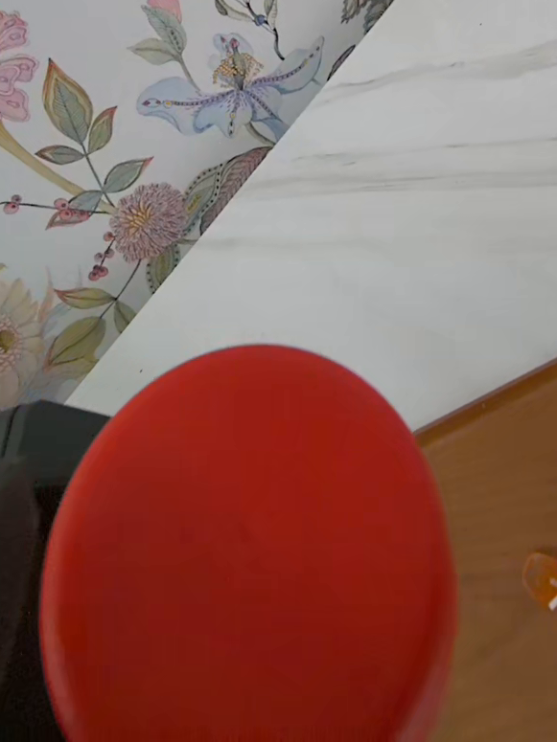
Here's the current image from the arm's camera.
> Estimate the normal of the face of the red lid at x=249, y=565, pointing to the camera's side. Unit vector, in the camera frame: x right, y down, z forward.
x=0.04, y=-0.23, z=-0.97
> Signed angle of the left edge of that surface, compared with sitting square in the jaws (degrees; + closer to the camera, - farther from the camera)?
8
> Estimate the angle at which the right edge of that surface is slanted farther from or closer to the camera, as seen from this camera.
0 deg
